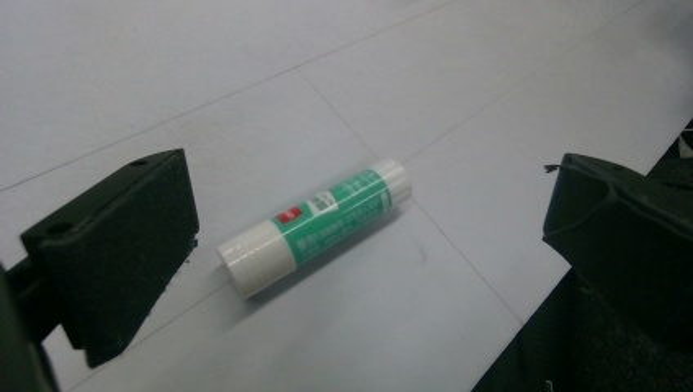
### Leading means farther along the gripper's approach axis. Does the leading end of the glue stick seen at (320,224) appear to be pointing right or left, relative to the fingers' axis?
right

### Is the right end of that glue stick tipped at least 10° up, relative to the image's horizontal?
yes

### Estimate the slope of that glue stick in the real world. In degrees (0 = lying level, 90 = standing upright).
1°

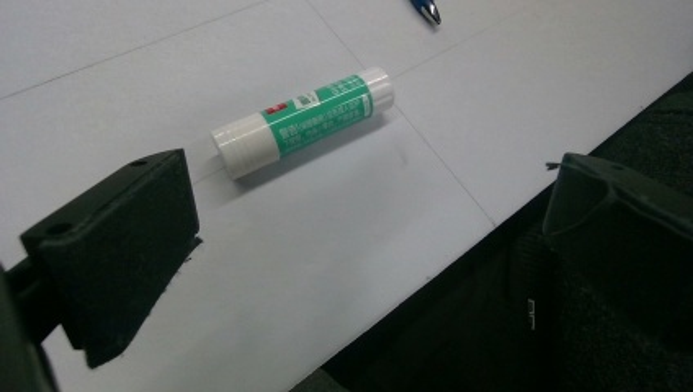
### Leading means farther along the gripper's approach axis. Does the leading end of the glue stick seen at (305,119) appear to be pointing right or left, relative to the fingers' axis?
right

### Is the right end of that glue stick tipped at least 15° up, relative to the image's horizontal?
yes

